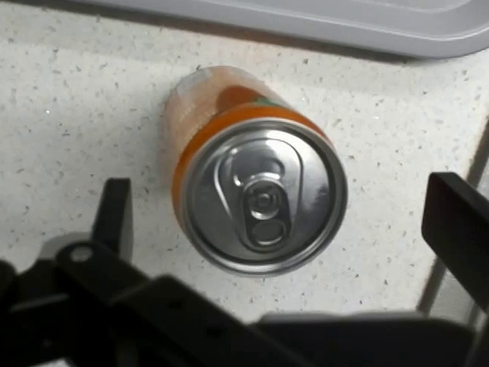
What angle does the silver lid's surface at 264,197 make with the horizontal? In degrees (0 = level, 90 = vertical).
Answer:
3 degrees
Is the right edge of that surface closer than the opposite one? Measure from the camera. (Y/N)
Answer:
N
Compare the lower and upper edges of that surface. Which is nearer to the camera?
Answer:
Upper
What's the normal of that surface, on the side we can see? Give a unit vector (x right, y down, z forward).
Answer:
(0.14, 0.32, -0.94)
